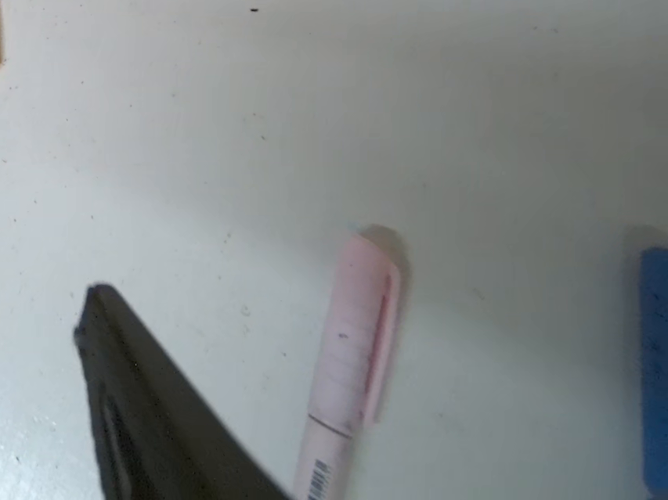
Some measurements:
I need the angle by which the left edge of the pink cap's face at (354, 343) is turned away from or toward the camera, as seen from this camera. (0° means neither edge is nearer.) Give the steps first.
Normal (right, down, forward): x=-0.02, y=-0.09, z=-1.00
Result: 0°

